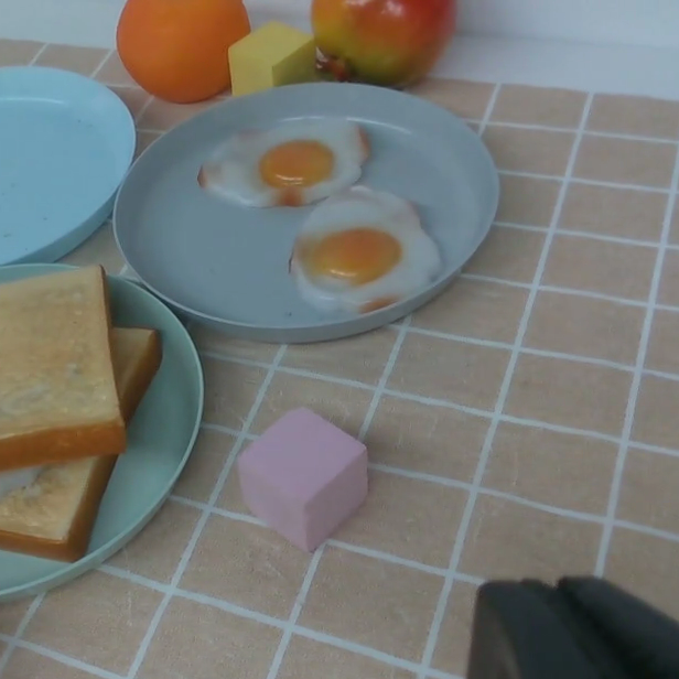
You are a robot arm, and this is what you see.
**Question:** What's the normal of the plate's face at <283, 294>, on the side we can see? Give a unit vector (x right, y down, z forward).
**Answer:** x=-0.09, y=-0.66, z=-0.75

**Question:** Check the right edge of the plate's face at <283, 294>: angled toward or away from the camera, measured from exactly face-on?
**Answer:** toward

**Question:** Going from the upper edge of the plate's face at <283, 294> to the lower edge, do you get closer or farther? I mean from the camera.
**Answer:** closer

